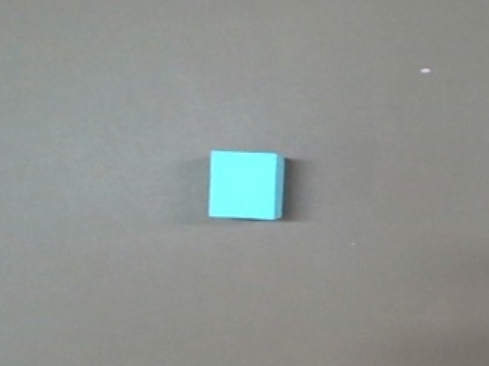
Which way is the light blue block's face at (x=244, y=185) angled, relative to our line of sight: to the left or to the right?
to the left
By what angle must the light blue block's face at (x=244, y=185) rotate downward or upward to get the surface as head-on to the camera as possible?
turn it 2° downward
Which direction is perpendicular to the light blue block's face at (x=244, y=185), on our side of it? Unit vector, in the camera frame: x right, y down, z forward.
x=-0.18, y=-0.04, z=-0.98
